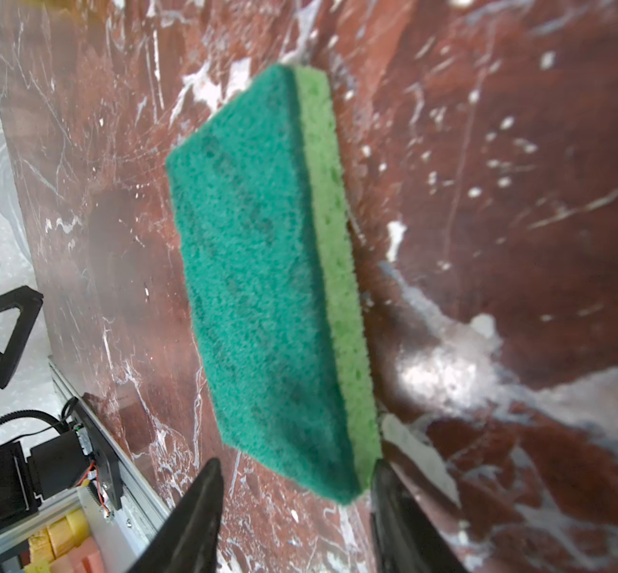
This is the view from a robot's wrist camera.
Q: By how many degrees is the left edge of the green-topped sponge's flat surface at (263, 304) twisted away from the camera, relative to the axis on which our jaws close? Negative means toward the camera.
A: 45
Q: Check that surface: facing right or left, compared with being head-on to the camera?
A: left
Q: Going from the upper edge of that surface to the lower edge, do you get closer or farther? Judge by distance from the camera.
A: farther
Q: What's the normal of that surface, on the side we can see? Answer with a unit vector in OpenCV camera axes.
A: [-0.66, 0.17, -0.73]
